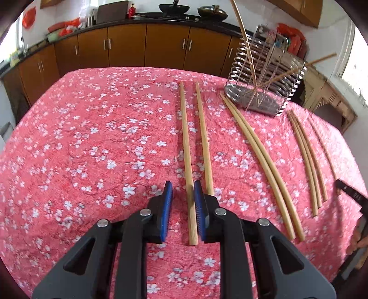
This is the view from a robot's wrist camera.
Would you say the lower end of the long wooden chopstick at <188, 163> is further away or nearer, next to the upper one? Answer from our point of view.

nearer

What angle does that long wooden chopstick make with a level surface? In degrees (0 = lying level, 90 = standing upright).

0°

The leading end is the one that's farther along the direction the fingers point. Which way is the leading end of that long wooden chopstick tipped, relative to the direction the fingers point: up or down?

up

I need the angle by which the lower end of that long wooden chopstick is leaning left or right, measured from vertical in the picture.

5° right

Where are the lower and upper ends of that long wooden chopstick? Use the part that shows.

<194, 245> and <181, 81>

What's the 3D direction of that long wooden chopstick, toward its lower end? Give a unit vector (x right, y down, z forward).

x=0.05, y=0.79, z=-0.61

